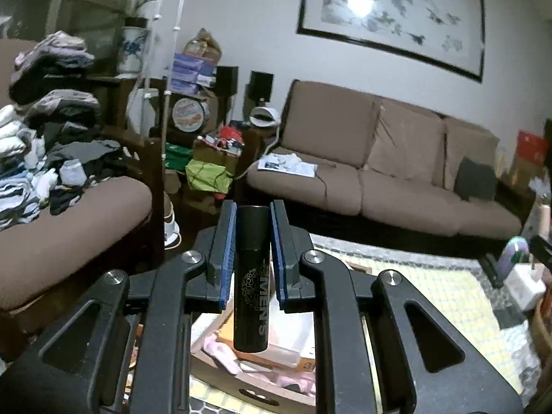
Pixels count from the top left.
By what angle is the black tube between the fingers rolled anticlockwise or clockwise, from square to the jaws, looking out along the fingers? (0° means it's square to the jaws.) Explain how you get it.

Ends: upper 253,205; lower 252,353
Axis, lower to upper (right, down, forward): x=-0.01, y=-1.00, z=0.03
Fingers: x=-0.10, y=-0.49, z=0.87
Result: 0 degrees

